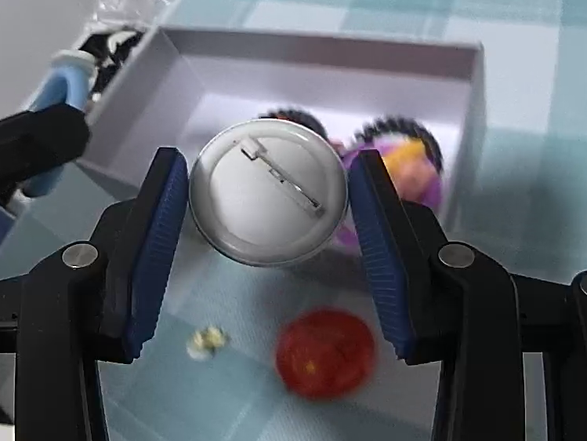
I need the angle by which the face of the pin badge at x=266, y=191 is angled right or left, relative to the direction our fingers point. left by 2°
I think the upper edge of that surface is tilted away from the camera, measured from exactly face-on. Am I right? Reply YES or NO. YES
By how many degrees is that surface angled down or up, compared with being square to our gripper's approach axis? up by 45°
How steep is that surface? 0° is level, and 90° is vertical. 26°
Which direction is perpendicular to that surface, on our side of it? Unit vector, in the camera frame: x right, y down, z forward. (0.02, -0.15, -0.99)
